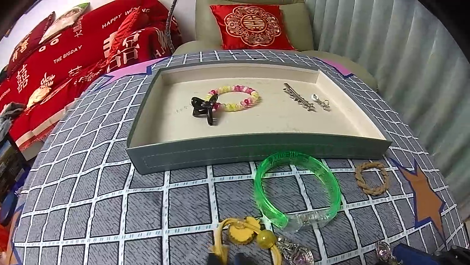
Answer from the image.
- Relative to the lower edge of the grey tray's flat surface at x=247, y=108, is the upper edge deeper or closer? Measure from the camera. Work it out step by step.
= Normal (right, down, forward): [0.03, -0.78, -0.62]
Result: Deeper.
